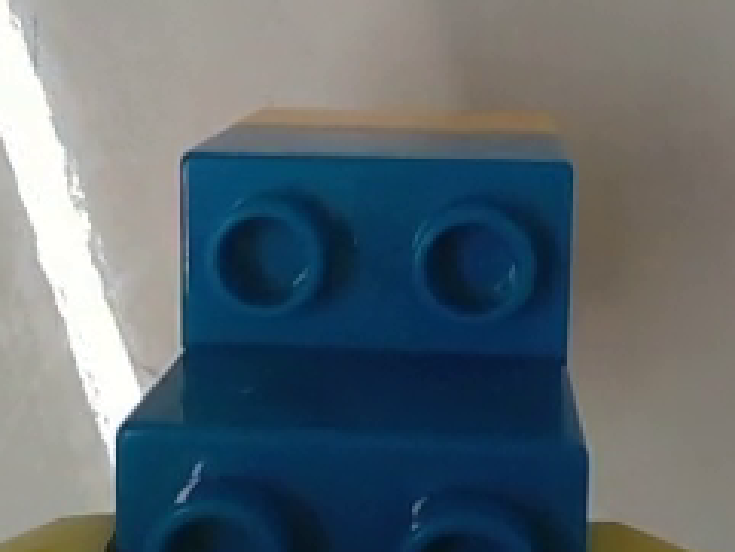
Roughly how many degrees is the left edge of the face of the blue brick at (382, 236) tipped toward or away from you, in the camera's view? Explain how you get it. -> Normal (right, down, forward): (-0.10, 0.12, -0.99)
Result: away by 5 deg
